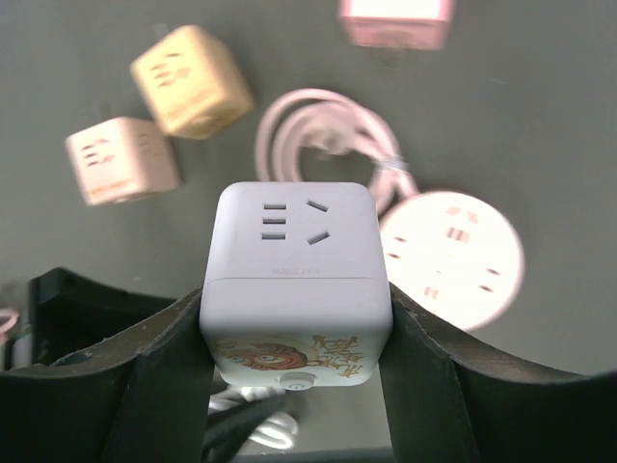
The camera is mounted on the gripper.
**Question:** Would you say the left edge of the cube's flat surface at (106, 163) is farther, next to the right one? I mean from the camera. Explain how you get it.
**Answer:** Normal (right, down, forward): x=-0.21, y=0.15, z=-0.97
Result: yes

